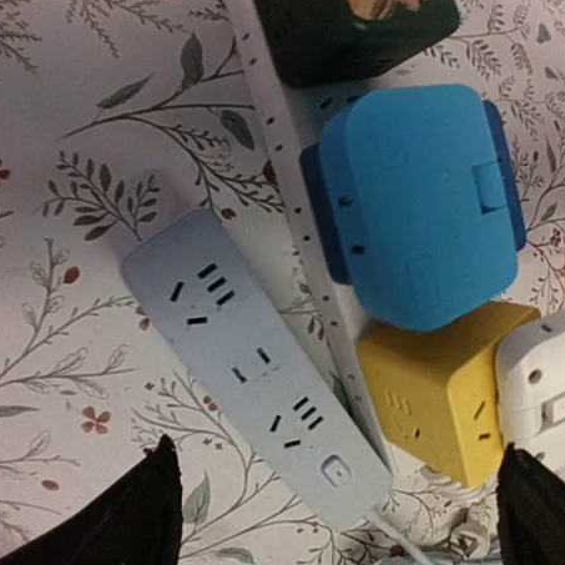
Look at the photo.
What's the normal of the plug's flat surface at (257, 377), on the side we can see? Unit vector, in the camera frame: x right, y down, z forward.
x=0.32, y=0.10, z=-0.94
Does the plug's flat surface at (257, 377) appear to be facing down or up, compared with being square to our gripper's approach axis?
up
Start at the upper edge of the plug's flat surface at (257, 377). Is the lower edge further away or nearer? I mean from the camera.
further away
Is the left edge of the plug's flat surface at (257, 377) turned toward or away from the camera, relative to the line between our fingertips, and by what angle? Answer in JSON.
{"direction": "toward", "degrees": 26}
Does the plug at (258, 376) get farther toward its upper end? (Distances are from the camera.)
no
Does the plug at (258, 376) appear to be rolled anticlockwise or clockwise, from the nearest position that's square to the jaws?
anticlockwise
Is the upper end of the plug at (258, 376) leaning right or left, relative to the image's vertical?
left
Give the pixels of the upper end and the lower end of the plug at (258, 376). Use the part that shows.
(164, 228) and (365, 516)
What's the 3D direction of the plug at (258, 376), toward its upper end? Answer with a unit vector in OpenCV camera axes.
x=-0.49, y=-0.83, z=-0.25
